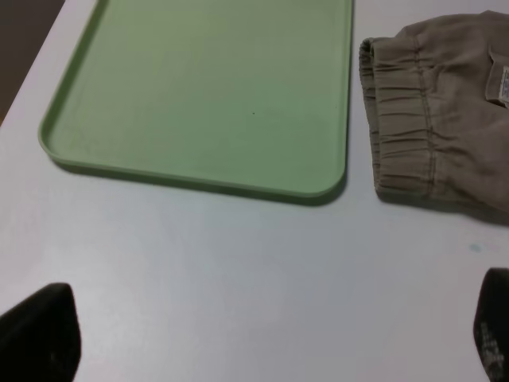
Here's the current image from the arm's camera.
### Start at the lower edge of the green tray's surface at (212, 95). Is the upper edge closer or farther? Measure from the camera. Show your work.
Normal (right, down, forward): x=0.06, y=-0.53, z=-0.84
Result: Farther

